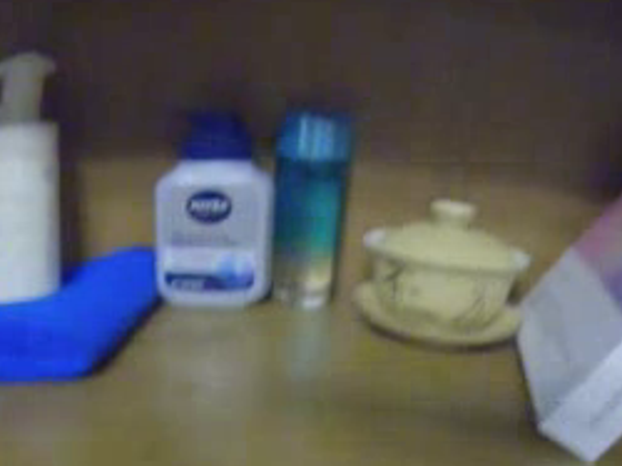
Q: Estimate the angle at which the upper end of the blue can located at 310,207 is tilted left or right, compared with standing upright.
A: 0 degrees.
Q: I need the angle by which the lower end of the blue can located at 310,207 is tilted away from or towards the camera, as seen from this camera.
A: Away by 14 degrees.
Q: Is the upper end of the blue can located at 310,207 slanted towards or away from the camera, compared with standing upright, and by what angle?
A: Towards by 2 degrees.
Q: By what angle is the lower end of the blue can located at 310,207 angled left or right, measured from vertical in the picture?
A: Left by 4 degrees.
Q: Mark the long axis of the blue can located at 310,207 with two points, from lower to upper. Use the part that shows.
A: 303,306 and 317,111
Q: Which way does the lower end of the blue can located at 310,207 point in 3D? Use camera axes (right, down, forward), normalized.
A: x=-0.05, y=0.96, z=0.28
